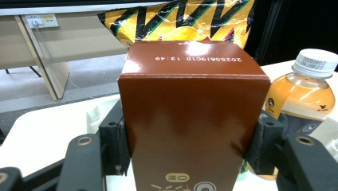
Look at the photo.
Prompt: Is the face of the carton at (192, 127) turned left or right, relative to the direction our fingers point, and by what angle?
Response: 0°

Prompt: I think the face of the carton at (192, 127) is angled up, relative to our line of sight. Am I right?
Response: No

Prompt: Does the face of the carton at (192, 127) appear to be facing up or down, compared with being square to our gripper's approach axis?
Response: Down

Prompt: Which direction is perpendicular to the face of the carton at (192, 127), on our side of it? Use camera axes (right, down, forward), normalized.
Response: [0.01, 0.51, -0.86]

